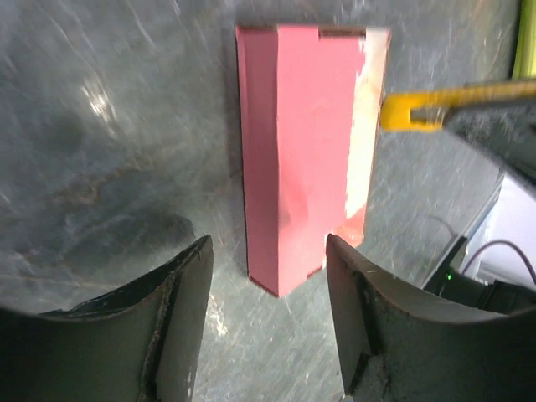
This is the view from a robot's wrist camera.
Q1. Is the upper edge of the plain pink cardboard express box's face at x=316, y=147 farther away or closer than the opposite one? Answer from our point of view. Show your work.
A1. Normal (right, down, forward): [0.66, 0.33, -0.68]
Result: closer

